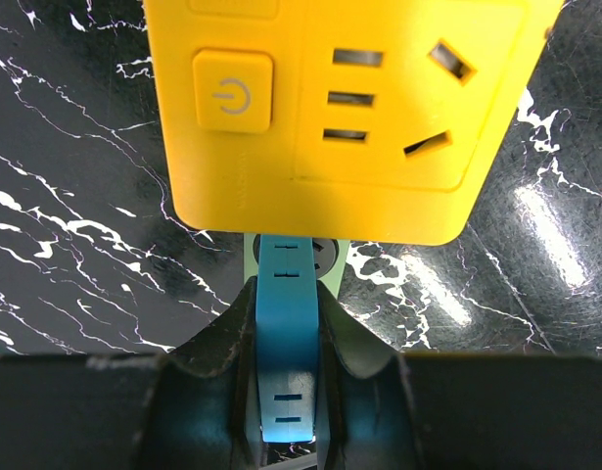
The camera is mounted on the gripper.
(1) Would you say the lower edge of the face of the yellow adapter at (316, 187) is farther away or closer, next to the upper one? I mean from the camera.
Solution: farther away
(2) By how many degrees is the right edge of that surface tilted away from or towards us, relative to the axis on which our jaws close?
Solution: 1 deg towards
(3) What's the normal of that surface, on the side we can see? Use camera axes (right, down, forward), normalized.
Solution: (0.00, 0.63, -0.78)
